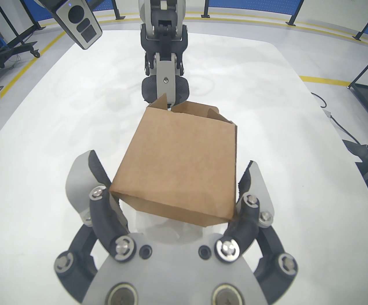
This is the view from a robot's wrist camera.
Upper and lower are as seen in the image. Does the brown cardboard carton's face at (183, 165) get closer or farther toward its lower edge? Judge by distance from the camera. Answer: Closer
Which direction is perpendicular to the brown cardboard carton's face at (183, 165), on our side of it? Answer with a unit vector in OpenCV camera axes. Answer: (0.04, -0.52, -0.85)
